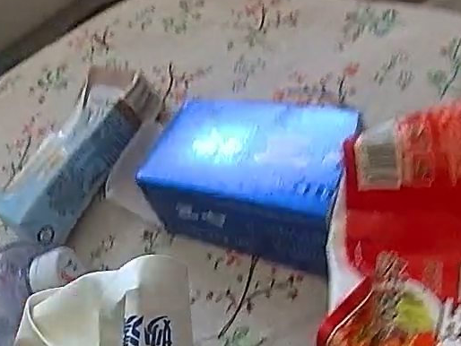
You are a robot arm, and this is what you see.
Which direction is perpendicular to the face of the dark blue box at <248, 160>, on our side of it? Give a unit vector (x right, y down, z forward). x=-0.41, y=-0.59, z=-0.69
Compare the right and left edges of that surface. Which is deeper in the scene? Left.
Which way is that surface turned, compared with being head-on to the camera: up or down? Up.
